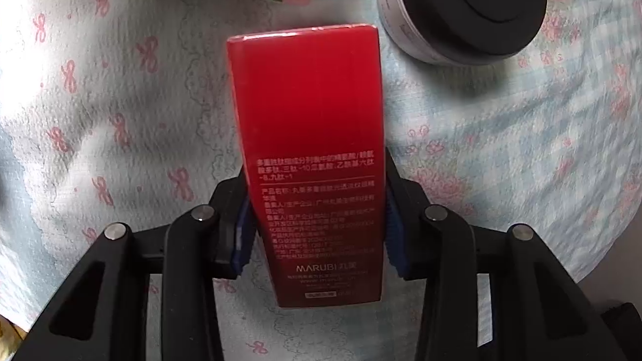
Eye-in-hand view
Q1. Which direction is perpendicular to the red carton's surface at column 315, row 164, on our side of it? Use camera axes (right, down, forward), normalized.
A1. (0.01, 0.47, -0.88)

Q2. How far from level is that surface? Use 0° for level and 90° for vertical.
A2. 3 degrees

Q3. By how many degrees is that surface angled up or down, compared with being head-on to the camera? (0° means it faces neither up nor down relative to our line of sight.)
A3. 25 degrees down

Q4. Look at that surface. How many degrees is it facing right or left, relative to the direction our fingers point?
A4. 0 degrees

